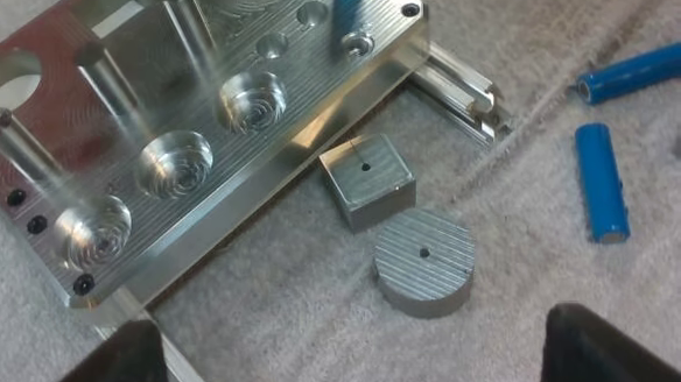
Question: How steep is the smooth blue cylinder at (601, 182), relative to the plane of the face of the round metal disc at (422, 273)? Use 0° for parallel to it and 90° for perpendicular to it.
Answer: 2°

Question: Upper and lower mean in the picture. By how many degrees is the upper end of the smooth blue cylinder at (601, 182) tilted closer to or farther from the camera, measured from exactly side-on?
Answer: 28° farther

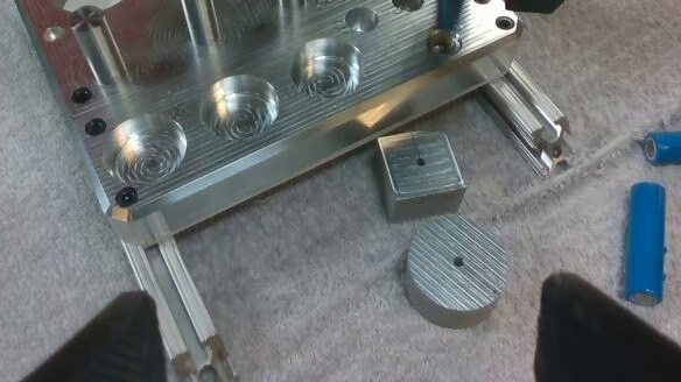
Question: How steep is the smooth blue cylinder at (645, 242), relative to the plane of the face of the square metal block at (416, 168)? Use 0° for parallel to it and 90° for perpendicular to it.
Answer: 2°

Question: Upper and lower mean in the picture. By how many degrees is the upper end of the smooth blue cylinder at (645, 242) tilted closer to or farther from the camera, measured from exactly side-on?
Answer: 28° farther

